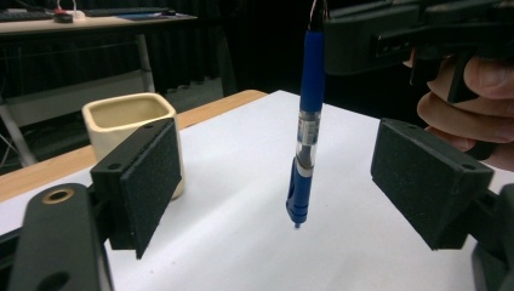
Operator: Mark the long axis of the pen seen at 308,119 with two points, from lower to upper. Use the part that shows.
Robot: 296,228 and 321,0
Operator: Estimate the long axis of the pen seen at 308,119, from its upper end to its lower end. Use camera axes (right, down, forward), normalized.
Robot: x=0.01, y=0.83, z=0.55
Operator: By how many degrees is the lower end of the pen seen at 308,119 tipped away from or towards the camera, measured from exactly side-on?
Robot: 33 degrees away from the camera
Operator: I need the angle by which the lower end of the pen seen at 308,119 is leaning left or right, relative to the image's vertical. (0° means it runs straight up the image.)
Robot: 6 degrees left
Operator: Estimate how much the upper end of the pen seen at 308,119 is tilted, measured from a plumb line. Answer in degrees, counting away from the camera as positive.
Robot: -3
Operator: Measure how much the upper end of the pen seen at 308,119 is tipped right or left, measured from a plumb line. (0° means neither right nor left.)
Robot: 1 degree left
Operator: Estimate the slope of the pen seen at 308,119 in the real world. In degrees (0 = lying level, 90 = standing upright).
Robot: 87 degrees
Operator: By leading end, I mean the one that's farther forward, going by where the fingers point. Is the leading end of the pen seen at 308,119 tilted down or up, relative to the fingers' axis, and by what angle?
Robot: 74 degrees down
